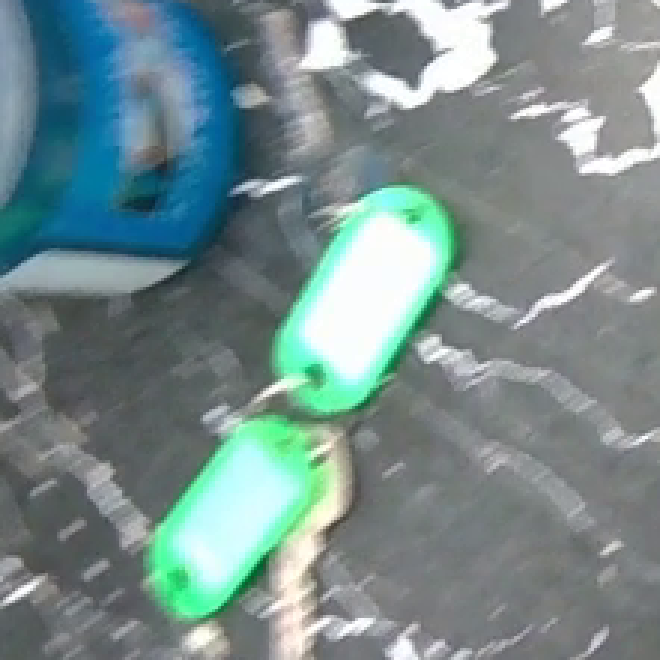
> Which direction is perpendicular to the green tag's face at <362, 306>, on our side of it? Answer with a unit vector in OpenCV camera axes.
[-0.55, 0.10, -0.83]
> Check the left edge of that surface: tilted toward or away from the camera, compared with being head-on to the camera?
Away.
